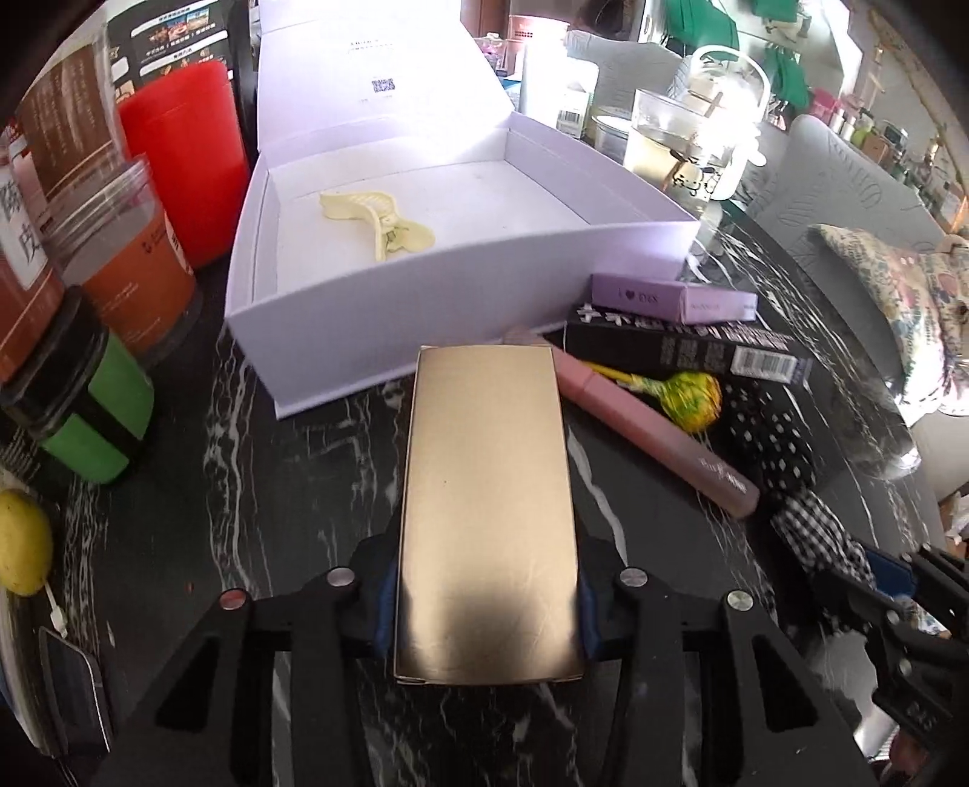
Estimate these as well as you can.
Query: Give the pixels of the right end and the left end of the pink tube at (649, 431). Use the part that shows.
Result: (753, 510) and (540, 358)
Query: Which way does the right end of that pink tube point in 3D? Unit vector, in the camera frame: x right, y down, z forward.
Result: (0.78, 0.55, -0.30)
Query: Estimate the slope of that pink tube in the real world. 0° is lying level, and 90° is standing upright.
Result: 0 deg.
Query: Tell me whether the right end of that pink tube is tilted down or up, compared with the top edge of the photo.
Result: Down.
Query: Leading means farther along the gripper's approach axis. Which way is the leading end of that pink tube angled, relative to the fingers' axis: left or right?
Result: Left.
